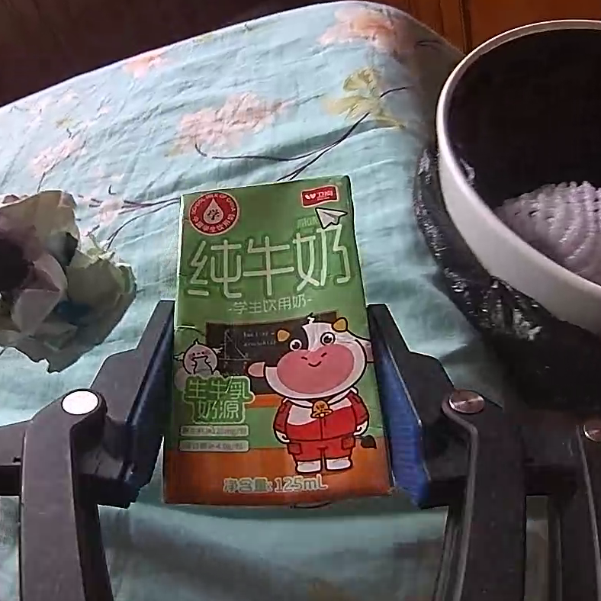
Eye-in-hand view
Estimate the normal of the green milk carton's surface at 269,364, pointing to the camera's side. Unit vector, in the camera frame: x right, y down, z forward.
(-0.04, -0.36, -0.93)
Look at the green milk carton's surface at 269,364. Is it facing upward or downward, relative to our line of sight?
Upward
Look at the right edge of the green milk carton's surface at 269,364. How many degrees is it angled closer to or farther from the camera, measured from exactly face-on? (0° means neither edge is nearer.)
6 deg closer to the camera
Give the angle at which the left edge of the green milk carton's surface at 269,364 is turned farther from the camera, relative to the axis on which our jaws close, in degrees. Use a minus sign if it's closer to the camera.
6
